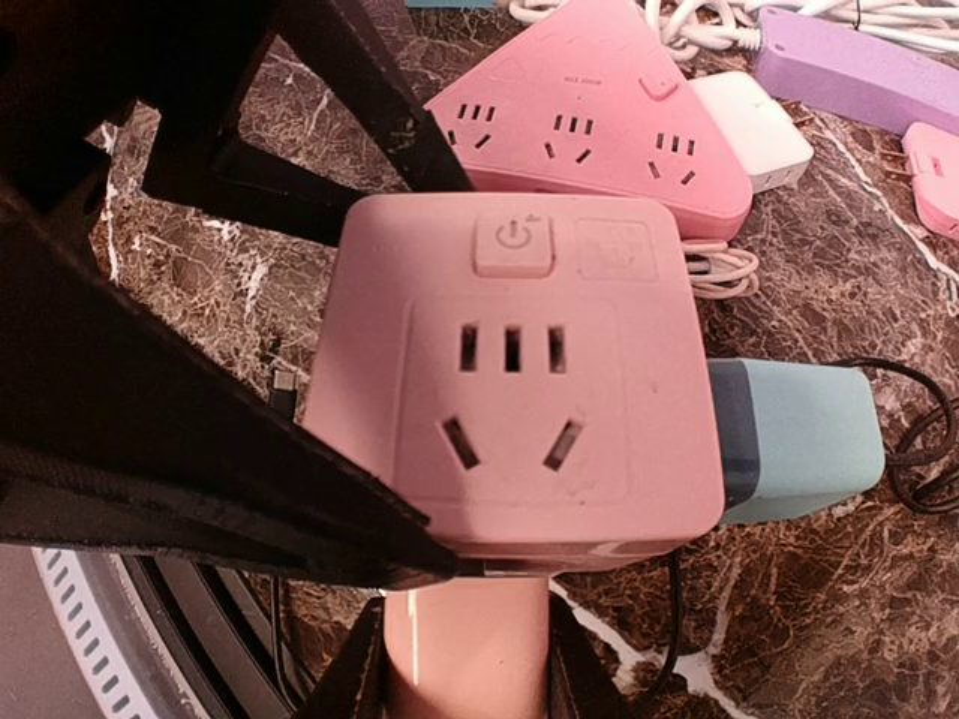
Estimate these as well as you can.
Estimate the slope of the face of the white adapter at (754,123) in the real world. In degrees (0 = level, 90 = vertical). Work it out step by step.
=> Normal (right, down, forward): [-0.10, -0.34, -0.94]
Up: [-0.15, -0.33, -0.93]
Result: 3 degrees
